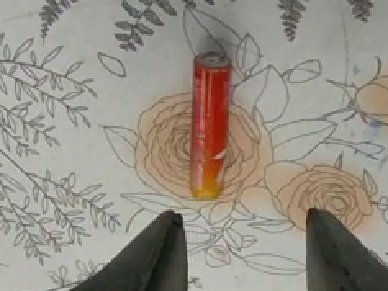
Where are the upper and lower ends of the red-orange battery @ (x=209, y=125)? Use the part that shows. (x=215, y=53) and (x=203, y=197)
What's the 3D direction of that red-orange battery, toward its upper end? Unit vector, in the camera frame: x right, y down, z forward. (0.06, -0.84, -0.54)
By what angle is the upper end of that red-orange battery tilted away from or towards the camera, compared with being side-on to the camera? 32° towards
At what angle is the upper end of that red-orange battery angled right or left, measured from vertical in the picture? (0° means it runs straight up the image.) 5° right
